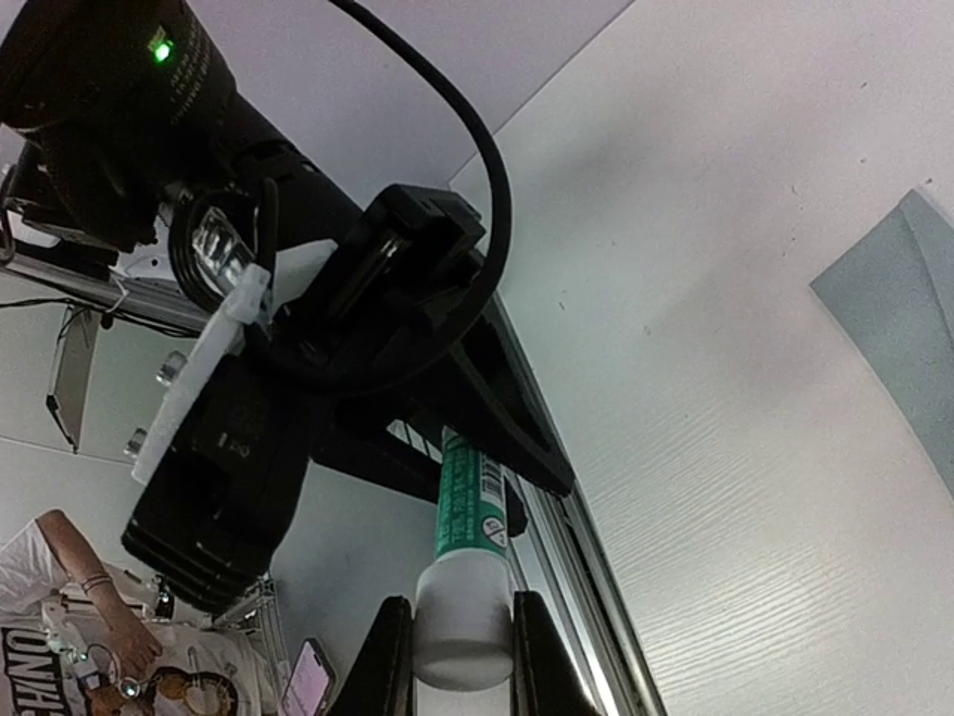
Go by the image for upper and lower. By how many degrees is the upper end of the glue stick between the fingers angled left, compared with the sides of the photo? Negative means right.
-3
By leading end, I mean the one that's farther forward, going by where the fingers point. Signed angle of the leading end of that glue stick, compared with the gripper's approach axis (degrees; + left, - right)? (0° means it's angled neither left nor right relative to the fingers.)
-3
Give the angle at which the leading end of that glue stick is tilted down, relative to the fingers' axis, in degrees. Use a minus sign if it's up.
8
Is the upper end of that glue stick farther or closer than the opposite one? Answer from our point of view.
farther
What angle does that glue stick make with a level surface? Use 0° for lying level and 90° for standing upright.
37 deg
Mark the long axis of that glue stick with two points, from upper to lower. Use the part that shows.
x=474, y=431 and x=460, y=691
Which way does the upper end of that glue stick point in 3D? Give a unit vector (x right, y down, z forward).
(0.02, -0.32, 0.95)
